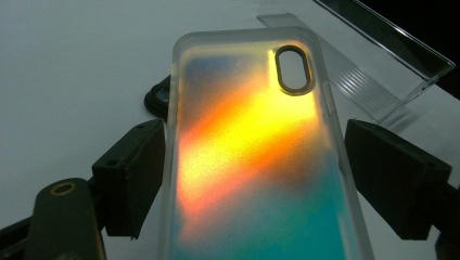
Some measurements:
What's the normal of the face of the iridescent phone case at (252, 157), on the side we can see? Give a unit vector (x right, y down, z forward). [-0.07, -0.40, -0.91]
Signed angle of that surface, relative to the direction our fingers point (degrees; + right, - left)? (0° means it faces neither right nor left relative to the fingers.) -5
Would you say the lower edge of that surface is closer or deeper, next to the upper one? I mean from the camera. Closer.
